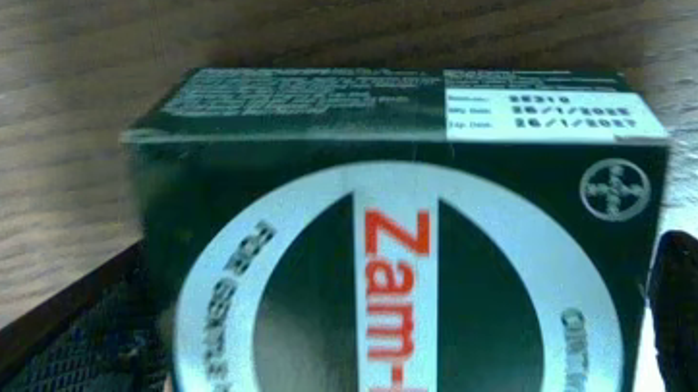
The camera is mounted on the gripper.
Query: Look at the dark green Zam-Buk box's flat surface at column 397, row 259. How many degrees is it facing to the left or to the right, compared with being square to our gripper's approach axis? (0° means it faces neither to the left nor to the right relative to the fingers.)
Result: 1° left
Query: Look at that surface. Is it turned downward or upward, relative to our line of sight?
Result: down
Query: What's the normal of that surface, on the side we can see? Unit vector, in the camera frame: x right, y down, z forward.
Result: x=-0.09, y=0.45, z=-0.89
